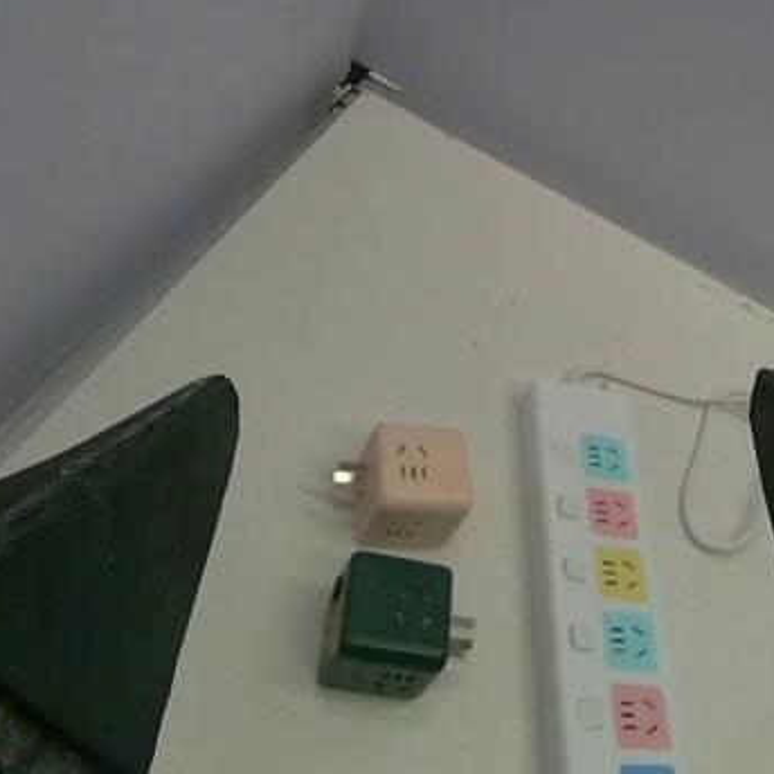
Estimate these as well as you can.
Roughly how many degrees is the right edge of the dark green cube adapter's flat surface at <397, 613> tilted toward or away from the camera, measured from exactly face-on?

16 degrees away.

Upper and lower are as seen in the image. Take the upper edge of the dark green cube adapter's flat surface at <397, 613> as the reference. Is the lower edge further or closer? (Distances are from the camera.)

Closer.

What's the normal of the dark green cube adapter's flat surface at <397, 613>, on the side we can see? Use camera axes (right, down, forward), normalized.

(0.26, -0.54, -0.80)

